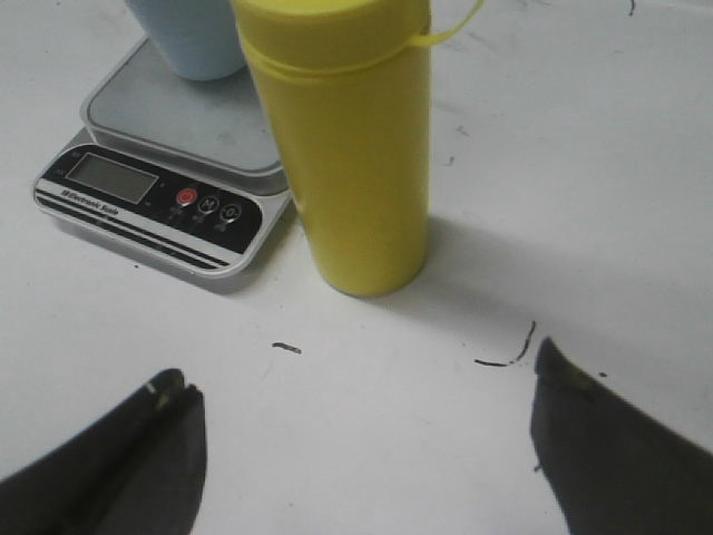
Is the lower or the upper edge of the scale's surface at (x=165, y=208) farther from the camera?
upper
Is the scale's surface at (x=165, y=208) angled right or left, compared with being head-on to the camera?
left
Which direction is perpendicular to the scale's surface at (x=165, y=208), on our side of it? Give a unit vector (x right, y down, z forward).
[-0.10, -0.47, -0.87]
